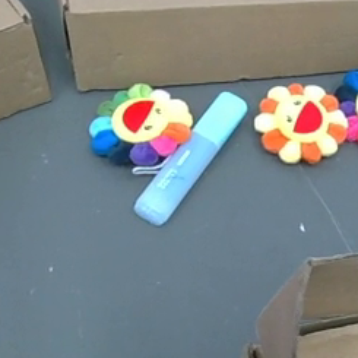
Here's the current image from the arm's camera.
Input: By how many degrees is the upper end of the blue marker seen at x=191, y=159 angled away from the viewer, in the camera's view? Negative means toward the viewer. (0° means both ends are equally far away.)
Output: 32
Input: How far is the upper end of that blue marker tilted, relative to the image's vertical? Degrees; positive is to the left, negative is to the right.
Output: -38
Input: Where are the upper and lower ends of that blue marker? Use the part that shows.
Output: x=239, y=97 and x=144, y=219
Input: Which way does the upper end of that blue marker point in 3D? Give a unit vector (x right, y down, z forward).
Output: [0.54, -0.68, 0.49]
